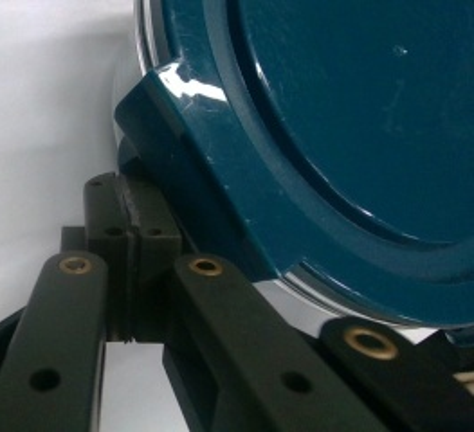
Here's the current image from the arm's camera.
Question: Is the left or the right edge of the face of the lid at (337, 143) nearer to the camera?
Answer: left

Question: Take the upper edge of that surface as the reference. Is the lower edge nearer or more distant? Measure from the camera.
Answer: nearer

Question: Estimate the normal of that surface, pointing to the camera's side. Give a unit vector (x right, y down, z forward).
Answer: (0.54, -0.12, -0.83)

